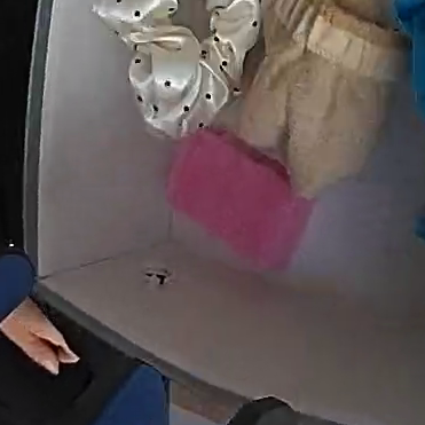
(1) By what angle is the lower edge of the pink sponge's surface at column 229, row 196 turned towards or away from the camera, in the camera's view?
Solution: 10° away from the camera
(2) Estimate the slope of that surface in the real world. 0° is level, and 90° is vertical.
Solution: 2°
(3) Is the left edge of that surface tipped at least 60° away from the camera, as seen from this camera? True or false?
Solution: False
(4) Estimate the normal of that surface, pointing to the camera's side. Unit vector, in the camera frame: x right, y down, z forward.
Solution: [-0.59, 0.16, -0.79]
